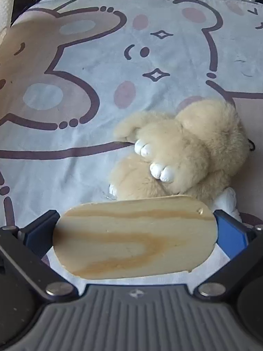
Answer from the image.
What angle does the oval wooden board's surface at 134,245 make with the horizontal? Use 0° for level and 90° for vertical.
28 deg.

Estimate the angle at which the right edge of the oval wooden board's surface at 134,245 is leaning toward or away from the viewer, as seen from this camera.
0 deg.

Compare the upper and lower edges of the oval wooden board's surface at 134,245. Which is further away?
The lower edge.

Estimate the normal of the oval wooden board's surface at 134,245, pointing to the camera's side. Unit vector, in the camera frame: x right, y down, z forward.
[-0.02, 0.11, -0.99]

